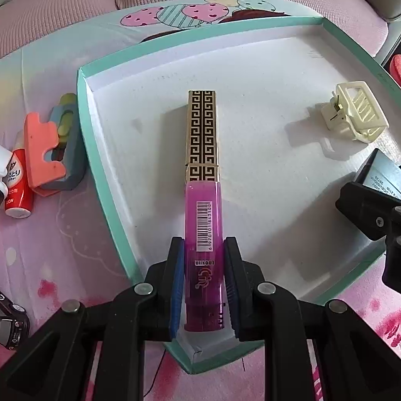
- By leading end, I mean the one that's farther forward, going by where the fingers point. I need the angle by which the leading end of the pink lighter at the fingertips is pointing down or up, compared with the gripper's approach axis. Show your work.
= Ends: upper x=201, y=90; lower x=204, y=331
Axis, lower to upper (right, down, forward): (-0.01, -0.91, 0.41)
Fingers: (-0.01, -0.33, 0.94)
Result: up by 46 degrees
